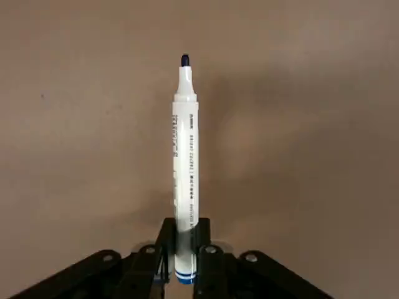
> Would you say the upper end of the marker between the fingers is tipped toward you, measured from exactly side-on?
Yes.
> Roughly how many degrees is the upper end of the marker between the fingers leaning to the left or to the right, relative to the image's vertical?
0 degrees.
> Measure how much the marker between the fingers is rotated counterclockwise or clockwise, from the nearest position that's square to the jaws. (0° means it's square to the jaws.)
1 degree clockwise.
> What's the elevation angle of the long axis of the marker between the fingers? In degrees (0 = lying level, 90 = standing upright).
4 degrees.
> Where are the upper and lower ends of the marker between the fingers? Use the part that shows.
(185, 54) and (185, 283)
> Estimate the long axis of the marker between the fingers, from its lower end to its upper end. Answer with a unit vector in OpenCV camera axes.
x=0.01, y=-0.99, z=-0.11
